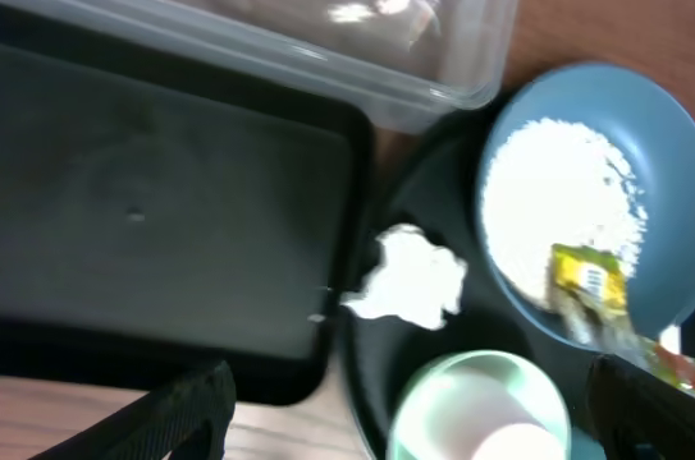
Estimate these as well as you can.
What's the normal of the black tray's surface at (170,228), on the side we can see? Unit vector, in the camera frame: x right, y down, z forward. [0.10, -0.05, -0.99]
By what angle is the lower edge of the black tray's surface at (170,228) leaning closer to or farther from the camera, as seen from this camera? 3 deg closer to the camera
